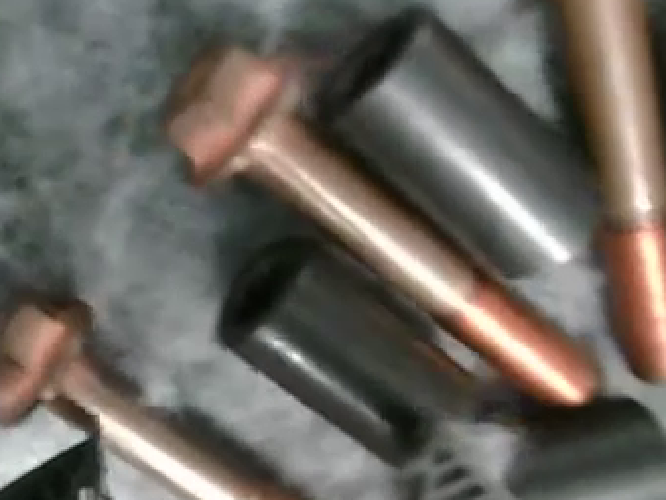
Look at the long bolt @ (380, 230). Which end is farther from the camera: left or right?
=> right
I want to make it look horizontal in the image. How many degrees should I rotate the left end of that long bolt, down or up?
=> turn it 39° down
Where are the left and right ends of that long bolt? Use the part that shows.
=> (188, 72) and (588, 400)
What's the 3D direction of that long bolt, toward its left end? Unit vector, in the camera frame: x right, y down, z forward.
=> x=-0.69, y=-0.56, z=-0.45
